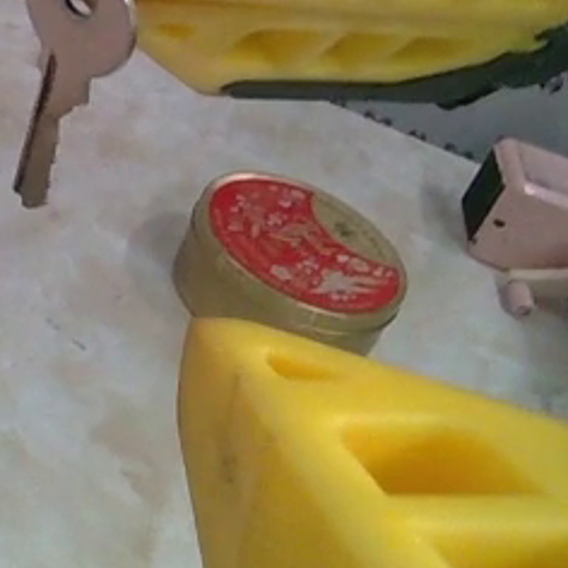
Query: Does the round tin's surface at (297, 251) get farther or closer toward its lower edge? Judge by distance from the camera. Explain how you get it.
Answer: Normal (right, down, forward): x=0.34, y=-0.73, z=-0.60
Result: Closer.
